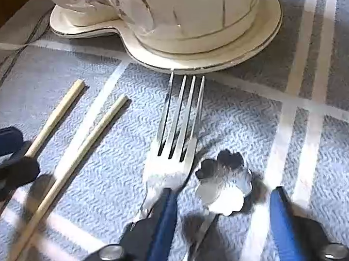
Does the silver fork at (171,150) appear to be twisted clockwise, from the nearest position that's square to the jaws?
yes
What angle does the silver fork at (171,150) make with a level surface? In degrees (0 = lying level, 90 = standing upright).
4°
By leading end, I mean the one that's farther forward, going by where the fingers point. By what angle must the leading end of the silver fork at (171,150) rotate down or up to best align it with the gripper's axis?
turn it down by 49°
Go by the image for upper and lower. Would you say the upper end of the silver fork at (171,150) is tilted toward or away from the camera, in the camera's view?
away
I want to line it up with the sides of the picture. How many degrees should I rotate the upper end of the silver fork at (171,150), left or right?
turn it left by 22°
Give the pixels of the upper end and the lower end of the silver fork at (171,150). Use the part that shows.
(201,75) and (142,225)
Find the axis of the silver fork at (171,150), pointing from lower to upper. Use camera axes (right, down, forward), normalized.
(0.36, -0.86, 0.35)
